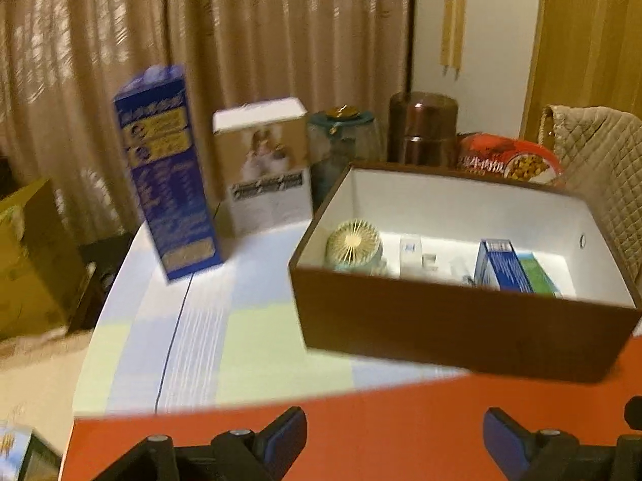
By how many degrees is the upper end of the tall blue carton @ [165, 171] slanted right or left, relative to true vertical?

1 deg right

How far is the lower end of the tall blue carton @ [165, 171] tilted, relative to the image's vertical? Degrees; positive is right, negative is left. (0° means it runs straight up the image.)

14

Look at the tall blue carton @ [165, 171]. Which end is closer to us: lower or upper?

The upper end

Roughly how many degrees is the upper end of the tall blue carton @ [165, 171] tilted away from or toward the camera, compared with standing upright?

0 deg

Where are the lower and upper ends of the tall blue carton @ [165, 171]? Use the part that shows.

[195, 272] and [145, 68]

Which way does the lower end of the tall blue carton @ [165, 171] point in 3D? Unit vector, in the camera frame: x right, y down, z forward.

[0.07, 0.83, 0.56]

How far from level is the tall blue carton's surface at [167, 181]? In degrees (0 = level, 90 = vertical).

90 deg

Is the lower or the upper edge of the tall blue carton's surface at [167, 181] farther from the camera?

The lower edge

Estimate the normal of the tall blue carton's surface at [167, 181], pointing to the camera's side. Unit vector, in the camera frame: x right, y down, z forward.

[0.37, 0.50, -0.79]

